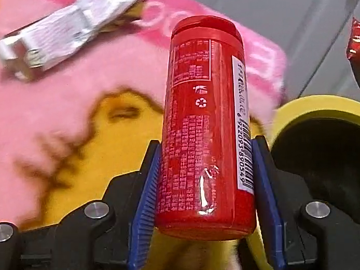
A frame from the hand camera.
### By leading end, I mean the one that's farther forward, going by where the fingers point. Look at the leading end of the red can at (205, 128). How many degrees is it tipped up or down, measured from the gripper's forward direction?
up by 37 deg

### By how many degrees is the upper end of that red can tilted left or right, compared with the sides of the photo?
right by 1 deg

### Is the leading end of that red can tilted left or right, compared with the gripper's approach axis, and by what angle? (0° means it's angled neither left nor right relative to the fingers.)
right by 2 deg

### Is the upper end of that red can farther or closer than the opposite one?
farther

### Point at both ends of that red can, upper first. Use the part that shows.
(207, 15) and (202, 240)

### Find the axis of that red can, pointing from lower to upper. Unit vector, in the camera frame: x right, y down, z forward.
[0.06, -0.89, 0.45]

